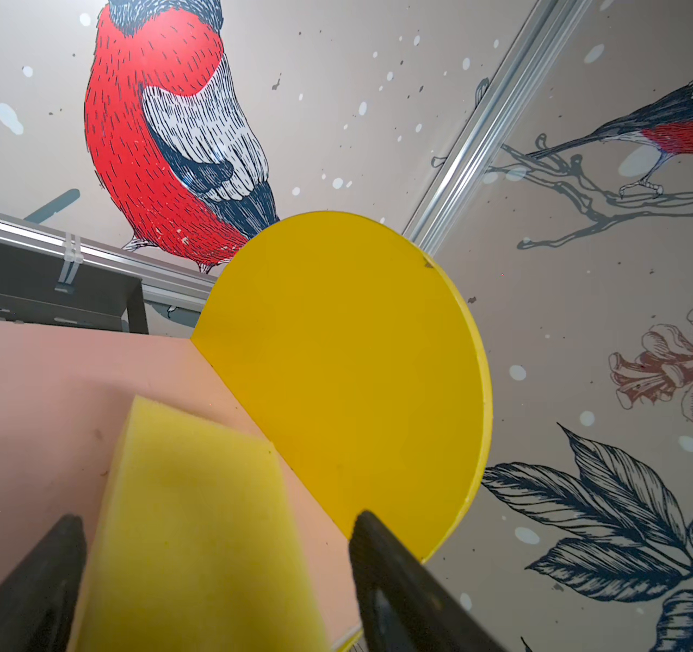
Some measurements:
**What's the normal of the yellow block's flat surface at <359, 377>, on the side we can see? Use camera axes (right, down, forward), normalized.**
[-0.49, -0.08, -0.87]

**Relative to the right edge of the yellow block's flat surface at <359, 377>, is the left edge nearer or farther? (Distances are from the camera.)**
farther

